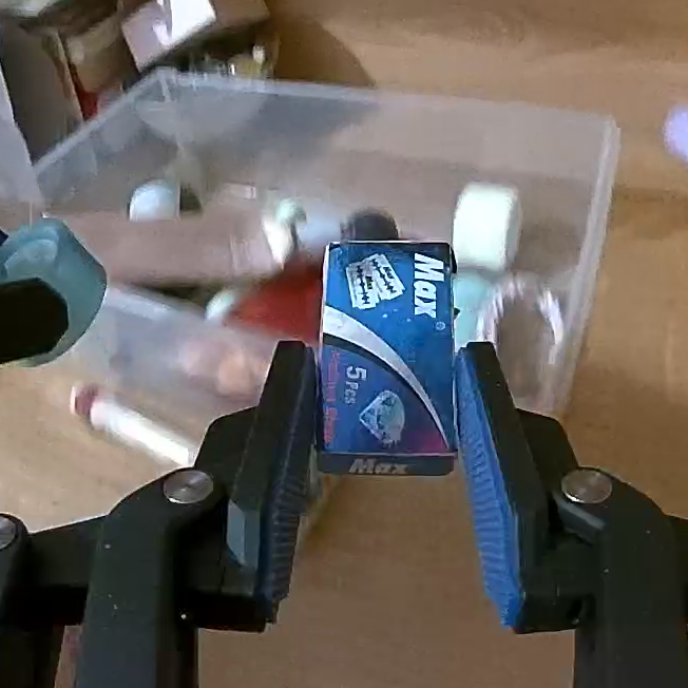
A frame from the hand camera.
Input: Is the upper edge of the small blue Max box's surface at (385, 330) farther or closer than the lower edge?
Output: farther
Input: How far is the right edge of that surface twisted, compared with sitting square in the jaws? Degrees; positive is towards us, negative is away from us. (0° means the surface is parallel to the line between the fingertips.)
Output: -1
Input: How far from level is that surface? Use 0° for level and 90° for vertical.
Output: 21°
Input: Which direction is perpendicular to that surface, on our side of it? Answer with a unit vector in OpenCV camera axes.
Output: [-0.02, -0.37, -0.93]
